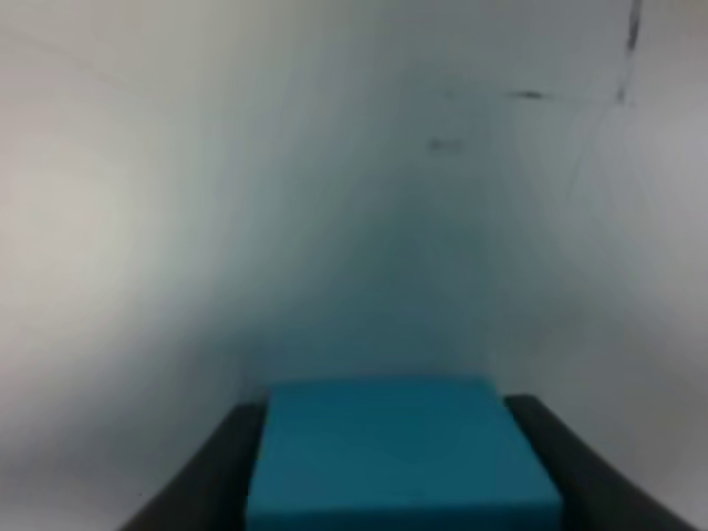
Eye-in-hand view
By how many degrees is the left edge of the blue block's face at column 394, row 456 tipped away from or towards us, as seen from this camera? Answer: towards by 4 degrees
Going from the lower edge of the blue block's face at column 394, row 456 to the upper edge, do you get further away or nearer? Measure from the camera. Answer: further away
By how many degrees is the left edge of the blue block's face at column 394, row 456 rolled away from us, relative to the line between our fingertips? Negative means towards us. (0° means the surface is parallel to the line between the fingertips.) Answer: 0
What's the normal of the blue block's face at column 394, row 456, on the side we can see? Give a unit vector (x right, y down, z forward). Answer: [0.01, -0.92, -0.38]
